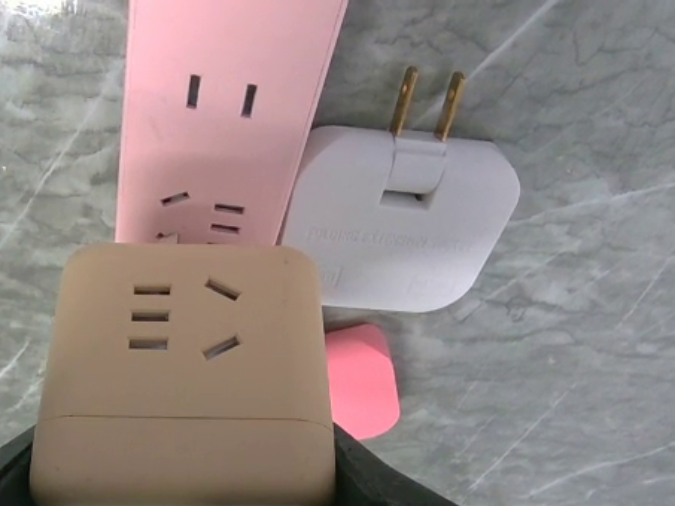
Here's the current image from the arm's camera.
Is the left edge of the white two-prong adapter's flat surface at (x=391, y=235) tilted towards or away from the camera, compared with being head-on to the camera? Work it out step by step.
Normal (right, down, forward): (0.17, 0.60, -0.78)
Result: Towards.
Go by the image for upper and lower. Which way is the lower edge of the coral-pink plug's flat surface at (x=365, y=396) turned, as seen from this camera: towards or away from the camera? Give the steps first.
Normal (right, down, forward): (0.16, 0.58, -0.80)
Result: Away.
